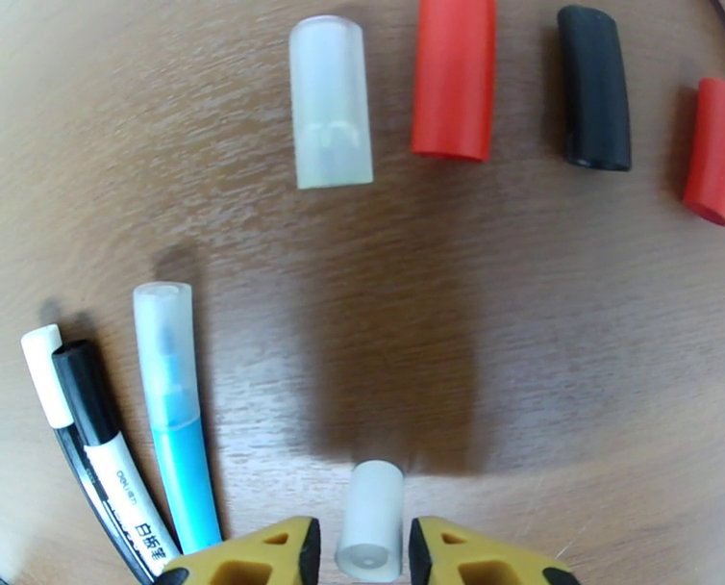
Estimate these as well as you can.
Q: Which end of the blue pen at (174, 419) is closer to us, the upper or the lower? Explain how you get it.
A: Ends: lower (205, 551); upper (161, 282)
Axis, upper to lower (right, down, forward): (-0.07, 0.98, 0.20)
Result: Upper.
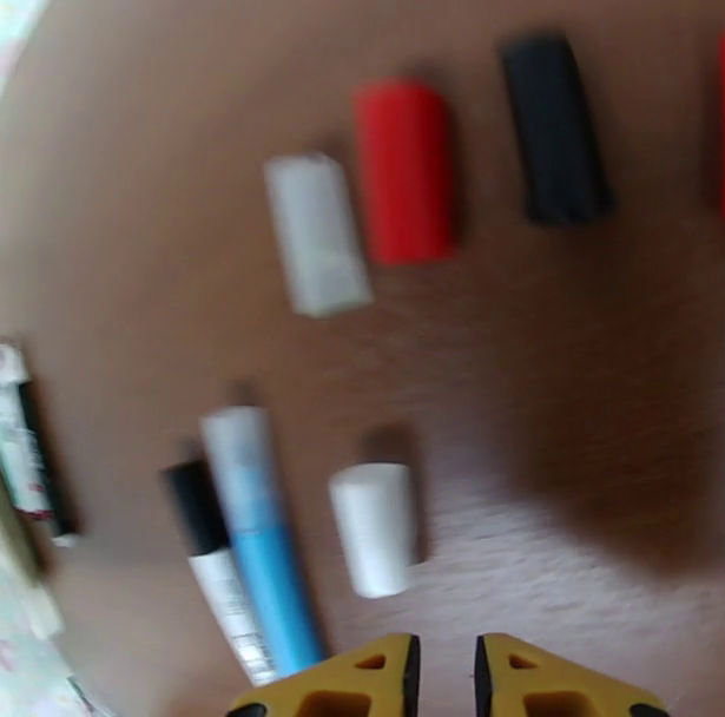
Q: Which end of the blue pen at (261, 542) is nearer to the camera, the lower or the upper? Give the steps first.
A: Ends: upper (228, 407); lower (307, 671)
Axis, lower to upper (right, down, forward): (-0.16, -0.98, -0.07)
Result: Upper.
